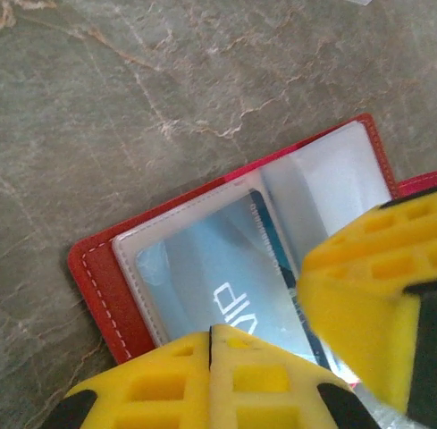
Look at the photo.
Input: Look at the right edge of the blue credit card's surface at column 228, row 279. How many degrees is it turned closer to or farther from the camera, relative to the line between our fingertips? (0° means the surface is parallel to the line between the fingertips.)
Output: Farther by 32 degrees.
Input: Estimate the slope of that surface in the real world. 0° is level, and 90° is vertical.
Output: 4 degrees.
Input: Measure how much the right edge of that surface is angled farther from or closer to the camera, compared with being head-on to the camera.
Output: Farther by 33 degrees.
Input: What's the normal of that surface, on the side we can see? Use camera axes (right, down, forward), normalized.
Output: (0.53, -0.16, -0.83)
